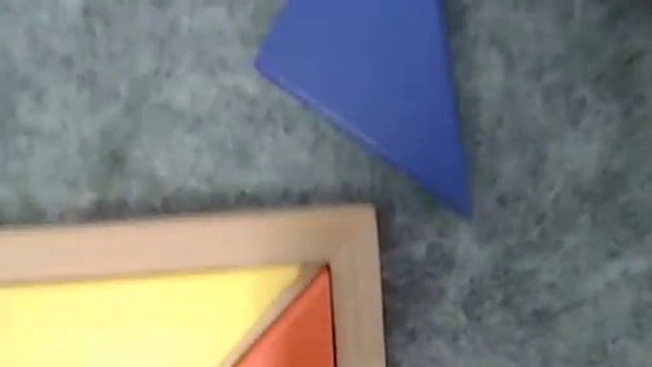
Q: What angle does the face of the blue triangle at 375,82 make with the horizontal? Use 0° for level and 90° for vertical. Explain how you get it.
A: Normal (right, down, forward): (-0.05, 0.14, -0.99)
Up: (-0.07, 0.11, -0.99)
Result: 2°.
